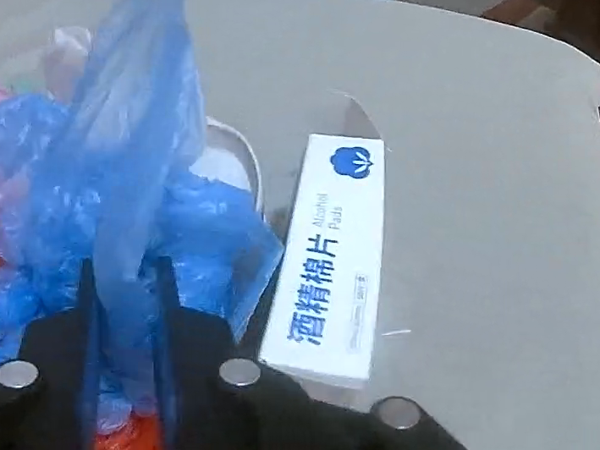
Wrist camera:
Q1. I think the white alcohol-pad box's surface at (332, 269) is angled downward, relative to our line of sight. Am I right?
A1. Nope.

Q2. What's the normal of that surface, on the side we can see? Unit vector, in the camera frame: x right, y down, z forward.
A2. [0.10, -0.67, -0.73]

